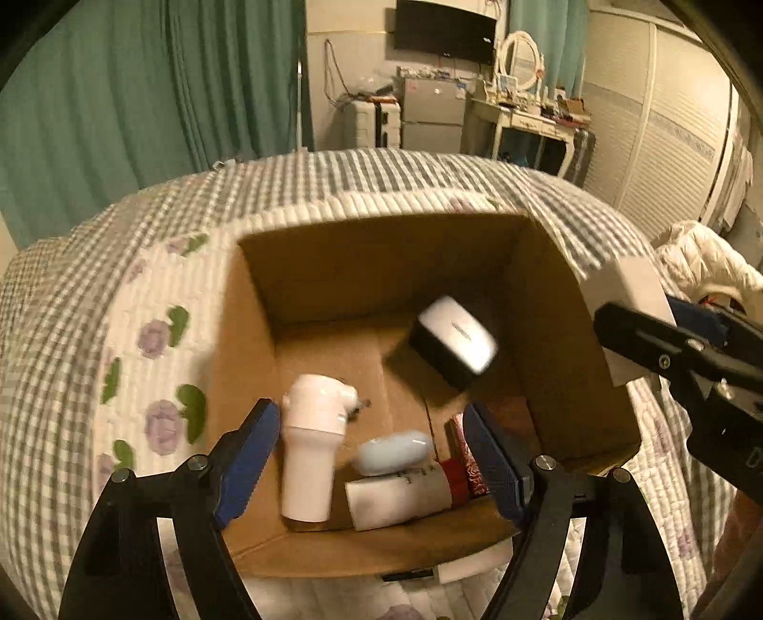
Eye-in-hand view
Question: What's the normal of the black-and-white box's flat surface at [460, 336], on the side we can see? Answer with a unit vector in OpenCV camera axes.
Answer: x=0.07, y=-0.53, z=-0.84

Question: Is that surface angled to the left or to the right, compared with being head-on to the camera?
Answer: Right.

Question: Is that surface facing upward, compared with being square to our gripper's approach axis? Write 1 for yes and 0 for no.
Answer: 1

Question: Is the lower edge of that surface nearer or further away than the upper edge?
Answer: Nearer.

